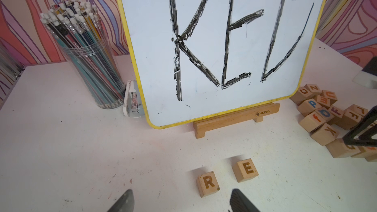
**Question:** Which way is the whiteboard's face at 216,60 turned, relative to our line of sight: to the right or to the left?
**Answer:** Right

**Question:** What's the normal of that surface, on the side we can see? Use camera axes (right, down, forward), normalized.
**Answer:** [0.32, 0.37, -0.87]

